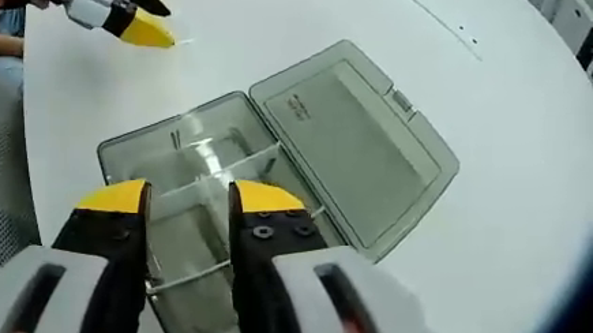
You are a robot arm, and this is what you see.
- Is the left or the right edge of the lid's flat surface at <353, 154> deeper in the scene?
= right
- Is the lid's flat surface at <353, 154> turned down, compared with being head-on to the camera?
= no
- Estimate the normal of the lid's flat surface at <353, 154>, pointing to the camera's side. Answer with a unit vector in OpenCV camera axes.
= (0.22, -0.37, -0.90)
